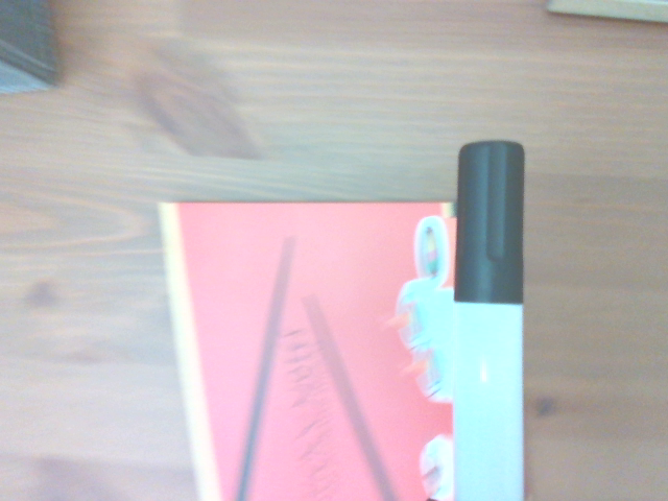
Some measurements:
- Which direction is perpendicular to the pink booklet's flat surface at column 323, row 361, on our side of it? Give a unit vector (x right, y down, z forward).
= x=-0.12, y=0.14, z=-0.98
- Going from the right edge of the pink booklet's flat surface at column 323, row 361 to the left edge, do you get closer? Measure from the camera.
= nope
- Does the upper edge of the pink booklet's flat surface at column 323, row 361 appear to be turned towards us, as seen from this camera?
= yep
